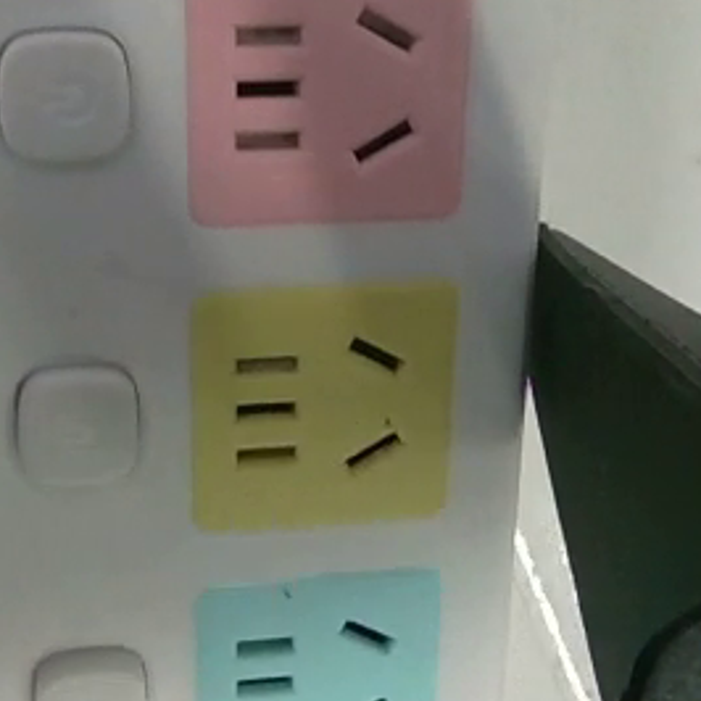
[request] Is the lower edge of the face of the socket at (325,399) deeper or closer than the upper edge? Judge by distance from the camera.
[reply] Deeper.
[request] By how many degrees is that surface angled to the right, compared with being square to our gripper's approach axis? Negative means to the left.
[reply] 9
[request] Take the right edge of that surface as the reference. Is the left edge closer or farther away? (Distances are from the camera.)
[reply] Closer.
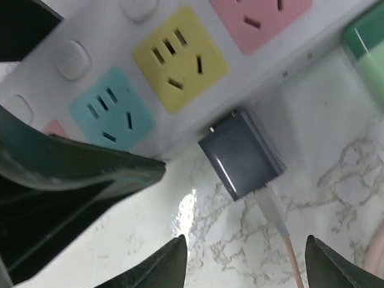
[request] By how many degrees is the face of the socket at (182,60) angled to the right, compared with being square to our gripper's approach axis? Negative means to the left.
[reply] -12
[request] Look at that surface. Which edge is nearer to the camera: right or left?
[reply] The right edge.
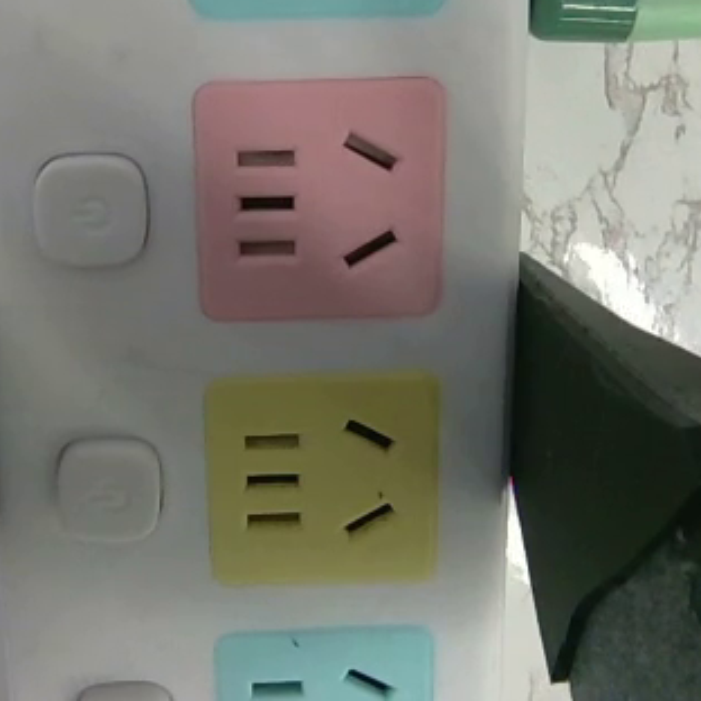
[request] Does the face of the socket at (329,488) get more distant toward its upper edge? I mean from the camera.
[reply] No.
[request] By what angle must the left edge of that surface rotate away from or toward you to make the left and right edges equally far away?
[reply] Turn it 5° away from me.
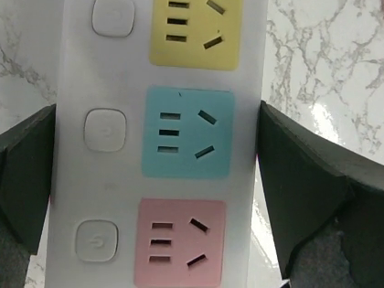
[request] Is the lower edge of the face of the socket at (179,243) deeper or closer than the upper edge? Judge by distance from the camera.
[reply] Deeper.
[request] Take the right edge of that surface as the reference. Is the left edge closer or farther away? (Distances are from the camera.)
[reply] Closer.
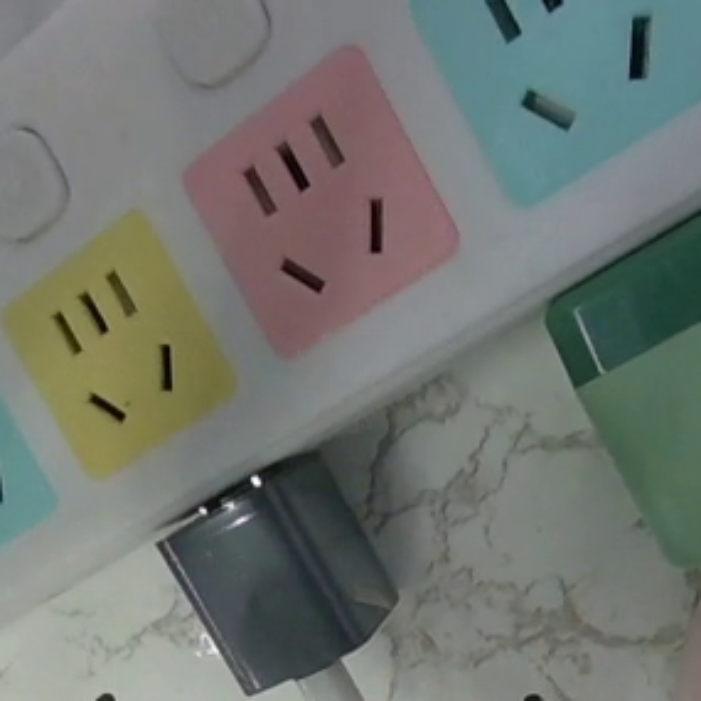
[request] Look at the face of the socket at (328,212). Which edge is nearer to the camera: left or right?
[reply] The right edge.
